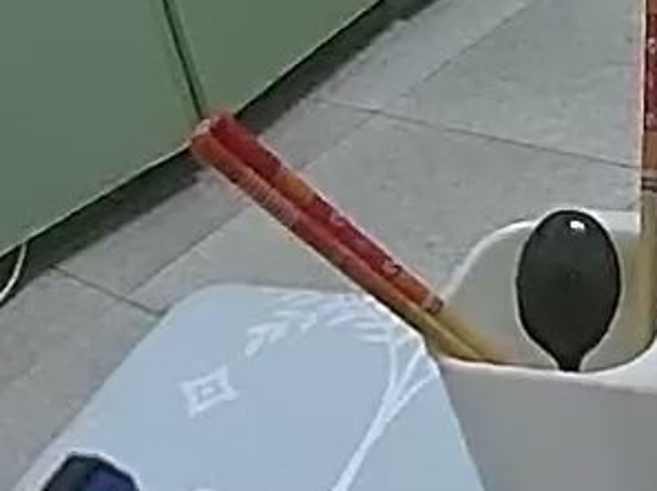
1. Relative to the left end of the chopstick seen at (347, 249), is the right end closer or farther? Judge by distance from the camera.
Farther.
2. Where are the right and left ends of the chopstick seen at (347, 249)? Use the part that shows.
(496, 372) and (200, 122)
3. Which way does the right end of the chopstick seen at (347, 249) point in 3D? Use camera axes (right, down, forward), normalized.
x=0.68, y=0.56, z=0.48
